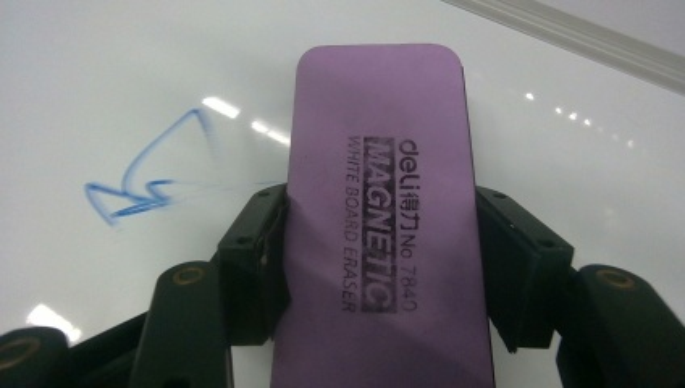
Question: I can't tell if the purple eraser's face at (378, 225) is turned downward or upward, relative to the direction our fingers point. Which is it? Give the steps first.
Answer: Normal (right, down, forward): [-0.08, -0.27, -0.96]
Fingers: [-0.01, -0.31, 0.95]
Result: up

